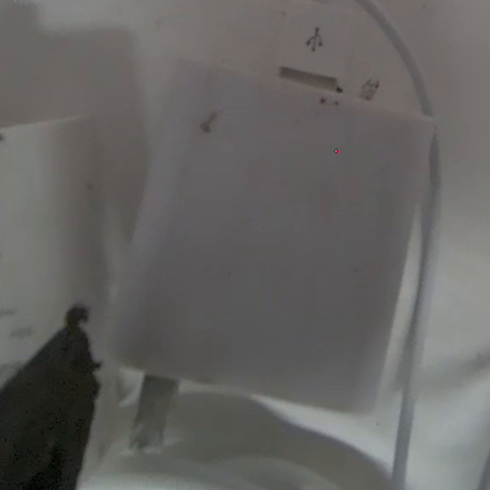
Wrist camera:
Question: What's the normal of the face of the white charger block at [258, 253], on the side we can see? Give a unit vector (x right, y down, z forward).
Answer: [-0.06, 0.27, -0.96]

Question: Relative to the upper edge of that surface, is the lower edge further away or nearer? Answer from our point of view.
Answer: further away

